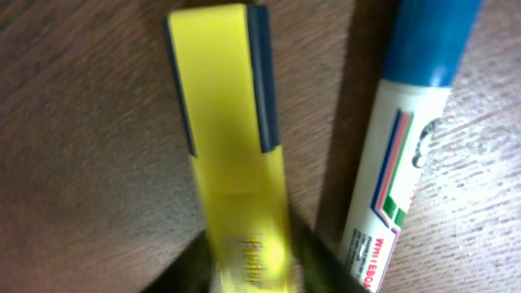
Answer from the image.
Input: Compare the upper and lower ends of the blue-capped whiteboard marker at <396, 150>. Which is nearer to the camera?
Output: Upper
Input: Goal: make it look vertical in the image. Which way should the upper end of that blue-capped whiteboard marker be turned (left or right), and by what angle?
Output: Turn it left by 17 deg
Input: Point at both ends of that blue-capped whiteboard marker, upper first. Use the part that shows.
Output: <441, 0> and <355, 284>
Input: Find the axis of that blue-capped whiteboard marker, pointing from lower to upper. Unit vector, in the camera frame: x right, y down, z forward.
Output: x=0.06, y=-0.91, z=-0.42
